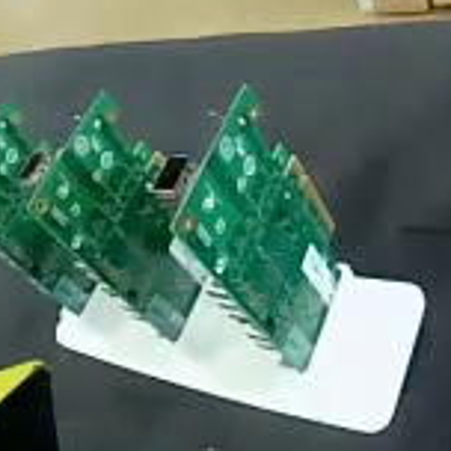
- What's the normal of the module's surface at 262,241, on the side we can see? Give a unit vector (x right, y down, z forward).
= (0.81, 0.09, -0.58)
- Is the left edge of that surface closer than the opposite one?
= Yes
